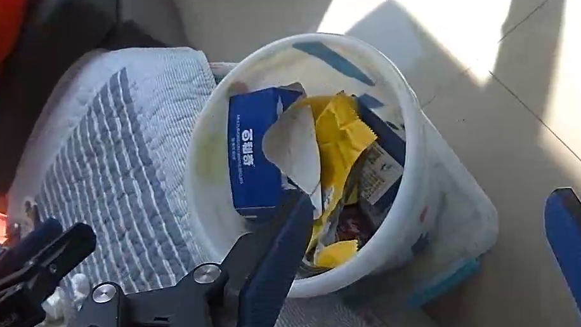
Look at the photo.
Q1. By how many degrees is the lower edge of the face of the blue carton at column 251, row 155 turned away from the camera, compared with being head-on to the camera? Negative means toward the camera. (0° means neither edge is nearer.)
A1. -8

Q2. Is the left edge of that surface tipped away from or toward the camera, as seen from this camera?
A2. Away from the camera.

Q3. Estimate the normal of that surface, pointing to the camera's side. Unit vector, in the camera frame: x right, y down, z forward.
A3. [-0.46, -0.10, -0.88]

